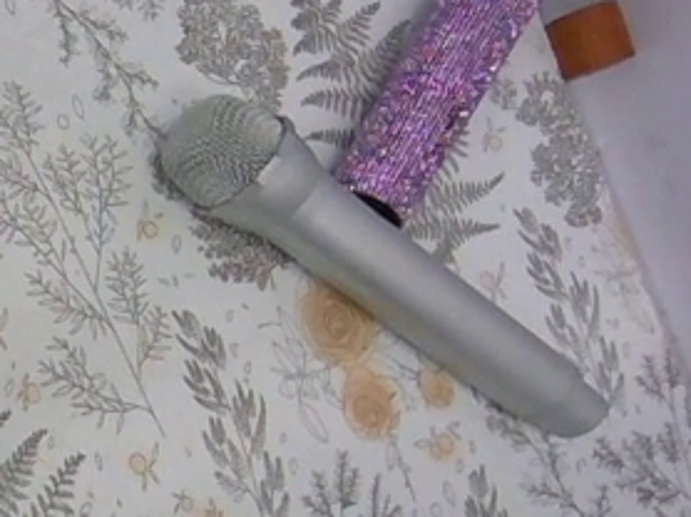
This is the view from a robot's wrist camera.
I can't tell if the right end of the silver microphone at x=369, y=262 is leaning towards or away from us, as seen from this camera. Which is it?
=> Away
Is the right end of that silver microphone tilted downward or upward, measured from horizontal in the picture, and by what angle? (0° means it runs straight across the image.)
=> 37 degrees down
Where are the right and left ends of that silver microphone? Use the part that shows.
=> x=591, y=428 and x=178, y=118
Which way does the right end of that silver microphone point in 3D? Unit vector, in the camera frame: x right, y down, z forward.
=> [0.64, 0.57, 0.51]
